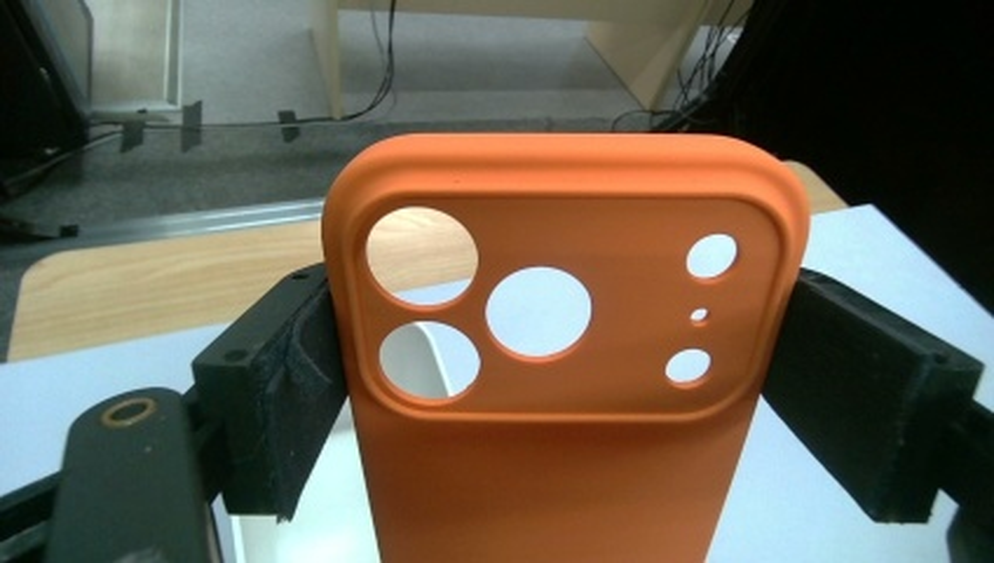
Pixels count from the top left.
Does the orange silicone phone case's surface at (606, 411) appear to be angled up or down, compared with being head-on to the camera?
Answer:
down
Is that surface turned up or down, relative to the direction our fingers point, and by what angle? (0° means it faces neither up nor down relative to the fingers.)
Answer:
down by 7°
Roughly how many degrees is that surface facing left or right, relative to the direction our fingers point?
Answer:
0°
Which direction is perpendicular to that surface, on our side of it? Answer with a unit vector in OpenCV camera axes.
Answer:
(0.00, 0.41, -0.91)
